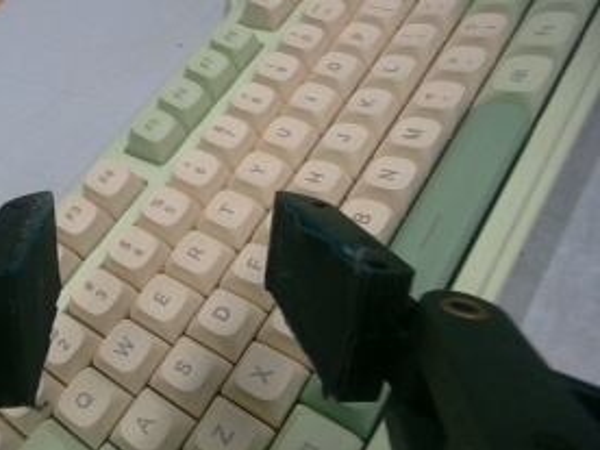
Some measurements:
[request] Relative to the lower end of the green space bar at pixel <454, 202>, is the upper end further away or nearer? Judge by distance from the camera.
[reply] further away
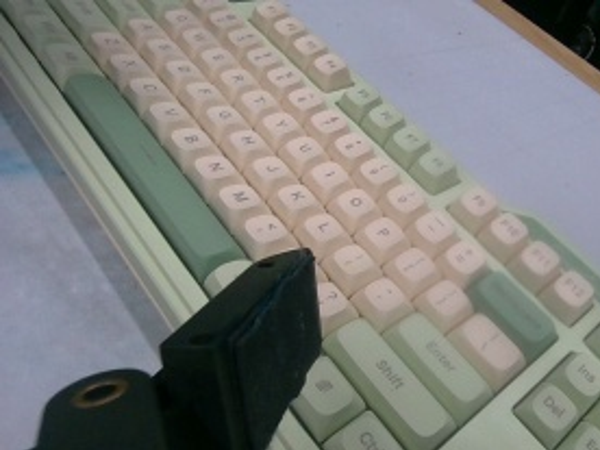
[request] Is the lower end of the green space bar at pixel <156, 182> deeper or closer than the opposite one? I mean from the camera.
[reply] closer
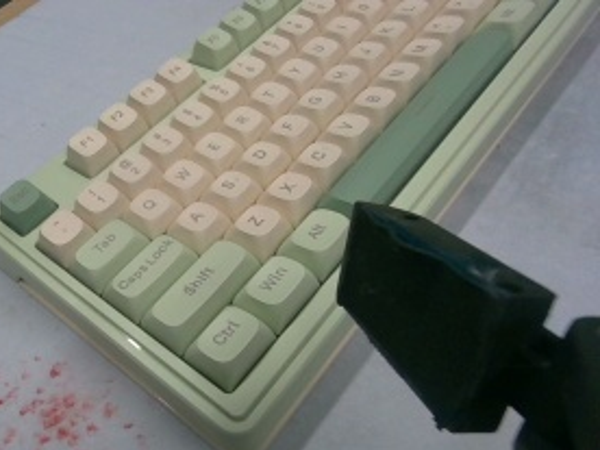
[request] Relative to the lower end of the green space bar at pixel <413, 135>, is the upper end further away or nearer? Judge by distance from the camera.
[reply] further away
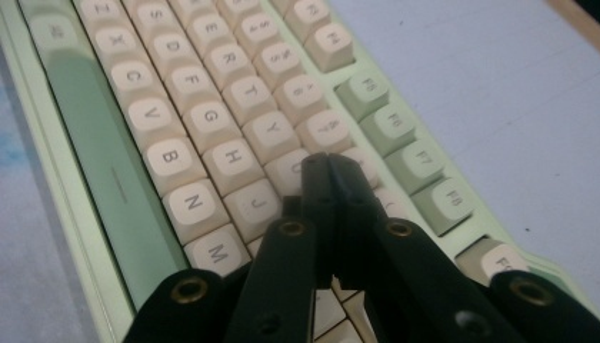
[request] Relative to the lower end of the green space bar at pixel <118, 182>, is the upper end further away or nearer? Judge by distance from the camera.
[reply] further away
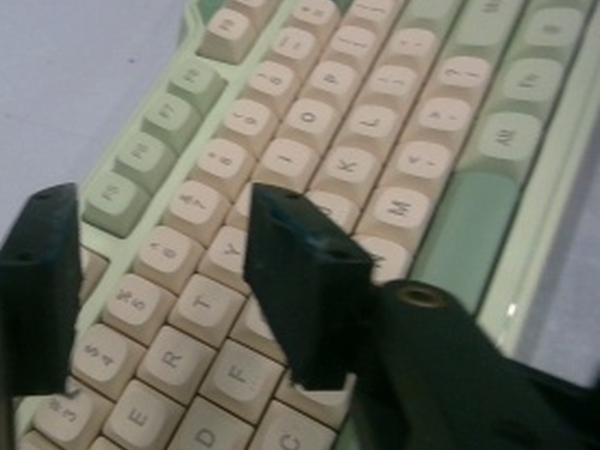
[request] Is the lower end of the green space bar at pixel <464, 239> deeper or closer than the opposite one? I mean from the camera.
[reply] closer
